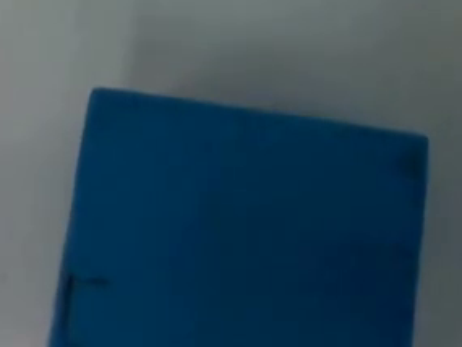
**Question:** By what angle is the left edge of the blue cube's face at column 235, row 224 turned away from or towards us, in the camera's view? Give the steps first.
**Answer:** Normal (right, down, forward): [-0.06, -0.02, -1.00]
Result: away from us by 3°

